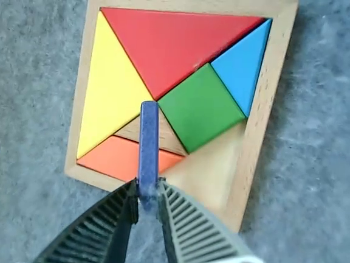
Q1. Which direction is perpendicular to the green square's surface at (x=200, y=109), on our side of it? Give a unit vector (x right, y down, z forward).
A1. [-0.34, 0.01, -0.94]

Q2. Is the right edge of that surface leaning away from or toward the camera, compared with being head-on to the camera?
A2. Toward the camera

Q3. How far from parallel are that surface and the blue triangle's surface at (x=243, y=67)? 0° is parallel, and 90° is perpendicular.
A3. 1°

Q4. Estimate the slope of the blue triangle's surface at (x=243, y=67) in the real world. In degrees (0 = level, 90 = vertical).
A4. 1°

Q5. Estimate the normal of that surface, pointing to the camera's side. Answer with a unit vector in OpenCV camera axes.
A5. [-0.33, 0.02, -0.94]

